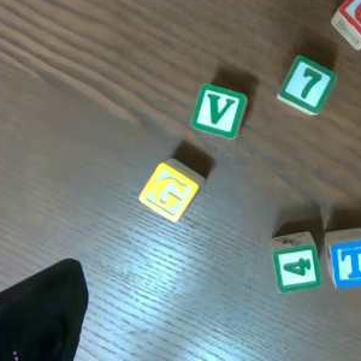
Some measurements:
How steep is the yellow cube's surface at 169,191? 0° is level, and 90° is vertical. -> 0°
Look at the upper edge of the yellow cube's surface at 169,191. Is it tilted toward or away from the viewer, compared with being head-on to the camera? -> toward the viewer
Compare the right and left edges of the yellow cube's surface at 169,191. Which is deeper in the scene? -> the left edge
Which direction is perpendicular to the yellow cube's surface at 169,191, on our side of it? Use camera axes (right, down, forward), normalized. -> x=-0.21, y=0.15, z=-0.97
